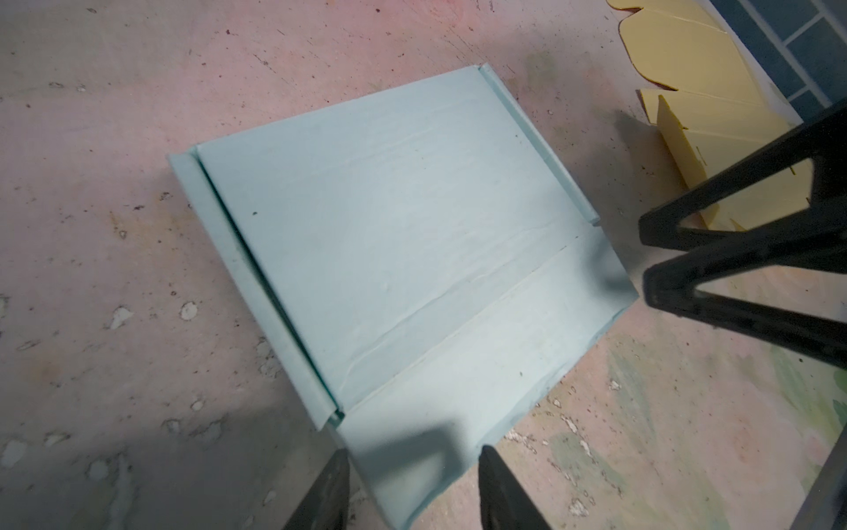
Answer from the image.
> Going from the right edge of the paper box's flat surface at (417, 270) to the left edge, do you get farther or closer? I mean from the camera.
closer
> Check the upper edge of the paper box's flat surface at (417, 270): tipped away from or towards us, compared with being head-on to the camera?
away
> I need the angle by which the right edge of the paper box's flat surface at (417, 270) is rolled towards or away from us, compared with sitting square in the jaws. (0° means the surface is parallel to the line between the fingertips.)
15° away
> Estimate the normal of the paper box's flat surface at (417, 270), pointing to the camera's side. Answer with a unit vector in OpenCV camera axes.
[0.31, -0.38, -0.87]
